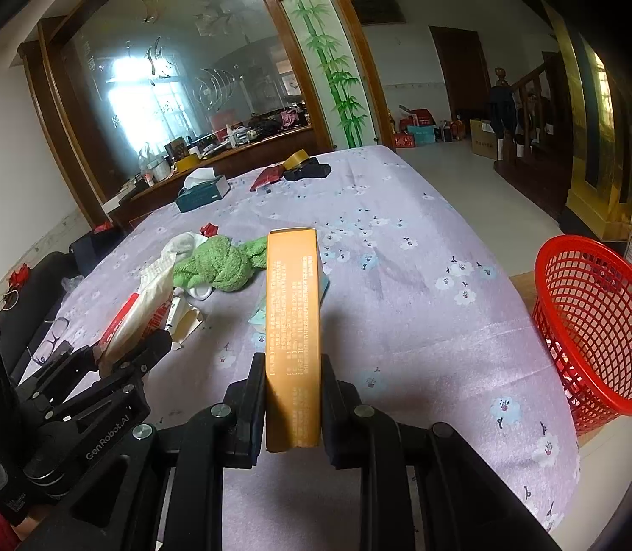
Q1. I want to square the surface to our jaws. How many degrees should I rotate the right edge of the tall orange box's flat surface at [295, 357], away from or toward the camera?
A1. turn it 9° away from the camera

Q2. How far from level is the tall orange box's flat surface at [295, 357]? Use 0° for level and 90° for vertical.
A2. 32°

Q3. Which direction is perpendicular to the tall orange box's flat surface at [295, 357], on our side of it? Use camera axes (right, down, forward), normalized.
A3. x=-0.06, y=-0.41, z=-0.91

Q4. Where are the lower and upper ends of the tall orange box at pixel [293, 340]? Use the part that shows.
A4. [293, 451] and [292, 228]

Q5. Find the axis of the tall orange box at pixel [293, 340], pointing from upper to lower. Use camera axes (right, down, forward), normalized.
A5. x=0.04, y=0.91, z=-0.40

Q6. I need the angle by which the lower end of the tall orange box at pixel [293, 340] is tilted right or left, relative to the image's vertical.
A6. 0°

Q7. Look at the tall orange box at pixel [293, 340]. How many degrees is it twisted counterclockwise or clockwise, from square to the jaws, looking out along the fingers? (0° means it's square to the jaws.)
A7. 0°

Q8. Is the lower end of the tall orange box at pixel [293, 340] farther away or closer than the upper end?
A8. closer

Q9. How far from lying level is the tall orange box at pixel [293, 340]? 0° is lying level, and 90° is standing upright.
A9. 30°

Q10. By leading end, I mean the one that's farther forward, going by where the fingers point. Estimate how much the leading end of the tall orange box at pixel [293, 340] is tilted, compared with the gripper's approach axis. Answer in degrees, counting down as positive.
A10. -55

